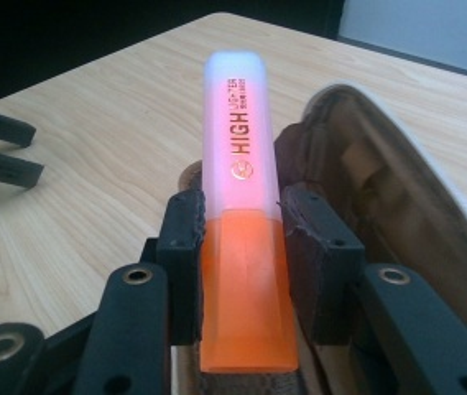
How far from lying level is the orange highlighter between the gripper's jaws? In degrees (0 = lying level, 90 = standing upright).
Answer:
16°
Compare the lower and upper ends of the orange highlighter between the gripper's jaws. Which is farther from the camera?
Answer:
the upper end
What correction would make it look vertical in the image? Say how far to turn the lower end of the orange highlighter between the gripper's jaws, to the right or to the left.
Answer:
turn it to the left by 2°
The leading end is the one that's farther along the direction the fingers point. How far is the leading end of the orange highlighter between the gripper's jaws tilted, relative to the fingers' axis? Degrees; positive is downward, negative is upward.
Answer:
-42
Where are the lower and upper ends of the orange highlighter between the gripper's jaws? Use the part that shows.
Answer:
(248, 372) and (234, 50)
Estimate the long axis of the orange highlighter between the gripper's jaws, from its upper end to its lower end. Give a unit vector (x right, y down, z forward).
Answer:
[0.03, 0.87, -0.50]
